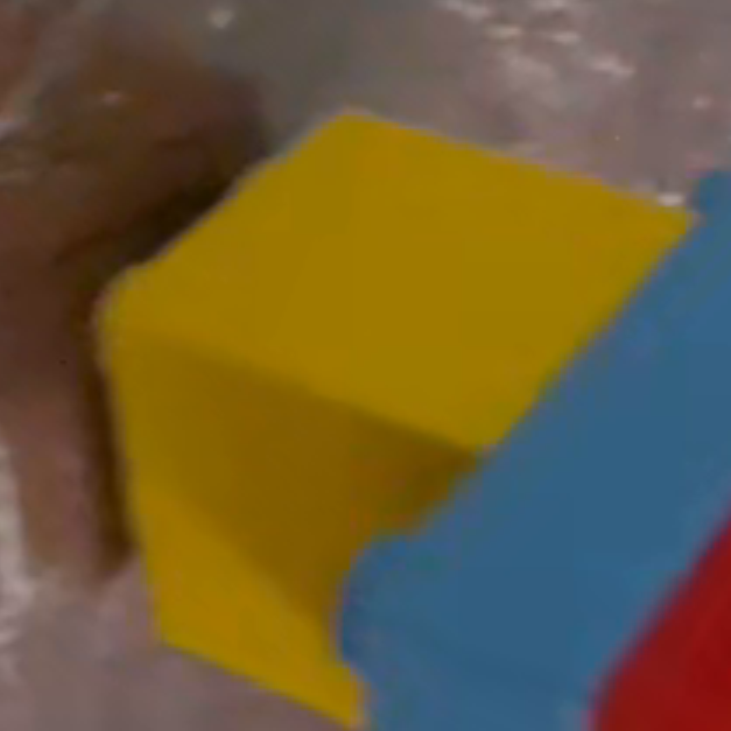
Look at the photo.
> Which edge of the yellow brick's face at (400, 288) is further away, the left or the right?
Left
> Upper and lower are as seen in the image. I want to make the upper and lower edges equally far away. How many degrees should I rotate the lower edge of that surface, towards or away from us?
Turn it away from us by 53°
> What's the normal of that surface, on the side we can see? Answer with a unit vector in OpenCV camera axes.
(-0.10, -0.78, -0.62)
